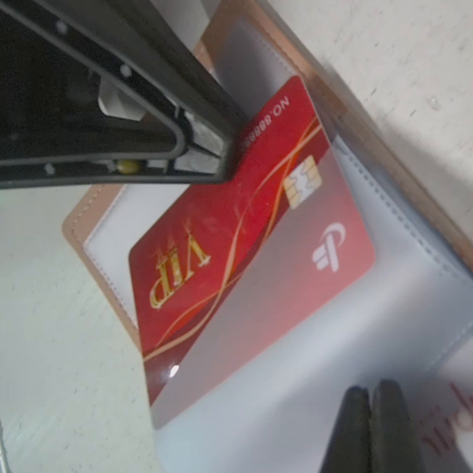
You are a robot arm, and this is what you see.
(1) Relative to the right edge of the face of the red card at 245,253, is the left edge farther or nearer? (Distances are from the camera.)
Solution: farther
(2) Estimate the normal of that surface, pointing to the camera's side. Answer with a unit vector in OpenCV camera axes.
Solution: [-0.73, -0.11, -0.67]
